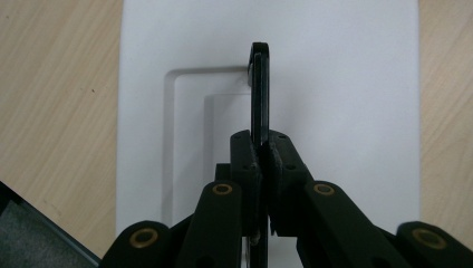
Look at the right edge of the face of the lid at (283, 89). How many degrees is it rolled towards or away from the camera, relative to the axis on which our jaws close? 8 deg towards the camera
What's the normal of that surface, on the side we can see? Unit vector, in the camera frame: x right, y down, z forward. (-0.14, -0.05, -0.99)
